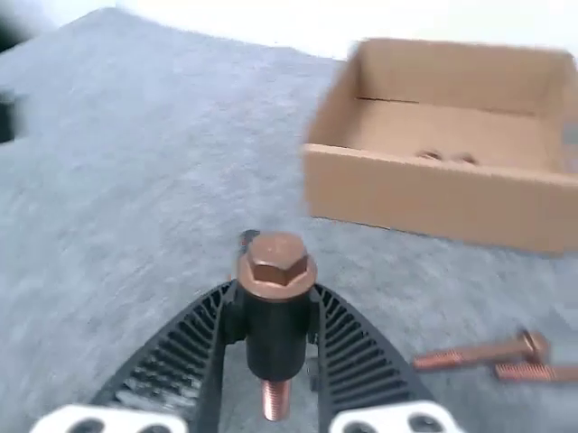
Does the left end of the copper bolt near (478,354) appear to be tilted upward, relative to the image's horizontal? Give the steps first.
Ends: left (413,364); right (548,344)
Result: No.
